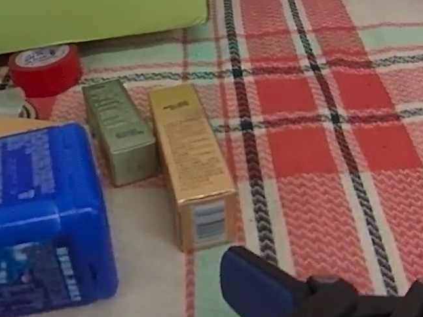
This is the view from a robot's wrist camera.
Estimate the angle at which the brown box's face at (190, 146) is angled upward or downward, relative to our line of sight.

Up by 50°.

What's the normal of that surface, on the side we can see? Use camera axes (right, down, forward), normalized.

[-0.05, -0.74, -0.67]

